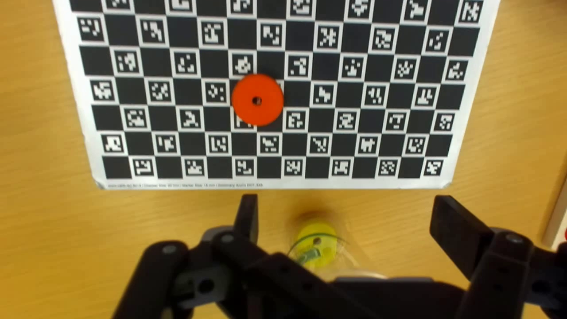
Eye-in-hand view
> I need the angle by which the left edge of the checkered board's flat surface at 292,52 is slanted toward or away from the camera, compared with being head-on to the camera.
Toward the camera by 5°.
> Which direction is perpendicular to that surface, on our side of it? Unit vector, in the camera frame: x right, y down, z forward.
[0.07, 0.39, -0.92]
